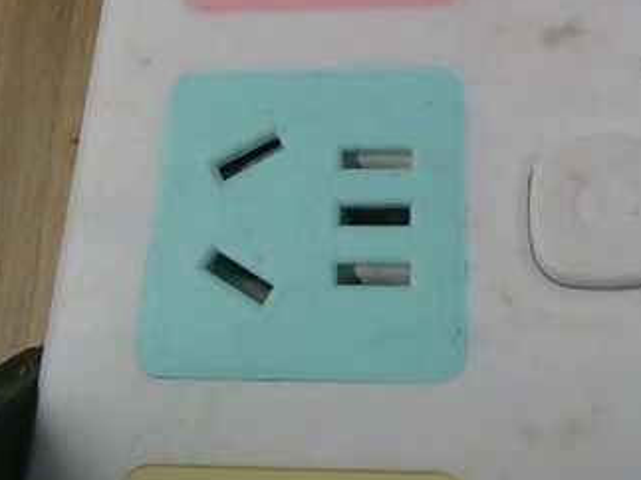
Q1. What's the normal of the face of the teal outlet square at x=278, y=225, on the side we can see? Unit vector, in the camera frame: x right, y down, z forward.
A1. [-0.18, -0.22, -0.96]

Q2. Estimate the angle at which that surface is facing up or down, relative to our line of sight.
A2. 14 degrees up

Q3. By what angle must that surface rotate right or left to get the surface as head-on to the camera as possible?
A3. turn it 14 degrees right

